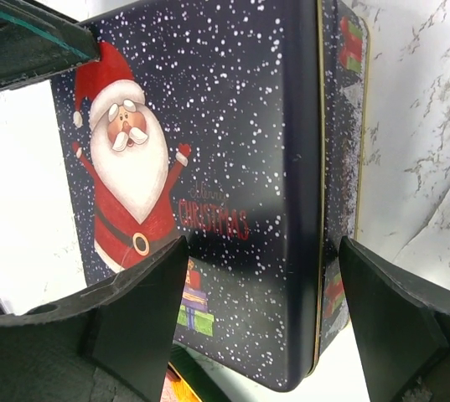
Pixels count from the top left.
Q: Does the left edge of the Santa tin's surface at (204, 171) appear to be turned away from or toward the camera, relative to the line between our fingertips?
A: Away
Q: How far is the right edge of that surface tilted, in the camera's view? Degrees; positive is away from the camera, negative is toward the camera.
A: -43
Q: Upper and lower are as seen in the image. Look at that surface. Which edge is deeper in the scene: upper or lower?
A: The lower edge
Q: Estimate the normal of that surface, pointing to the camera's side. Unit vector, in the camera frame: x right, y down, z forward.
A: (-0.63, 0.21, -0.75)
